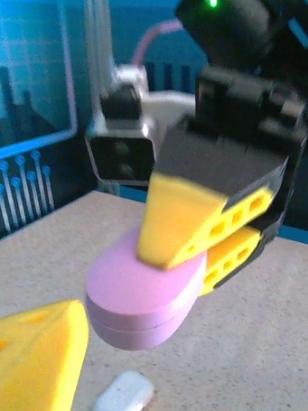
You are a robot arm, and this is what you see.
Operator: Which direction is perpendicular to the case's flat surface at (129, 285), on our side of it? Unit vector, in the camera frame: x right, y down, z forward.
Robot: x=0.00, y=-0.81, z=-0.58
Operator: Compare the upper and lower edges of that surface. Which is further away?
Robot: upper
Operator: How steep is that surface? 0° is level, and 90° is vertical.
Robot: 10 degrees
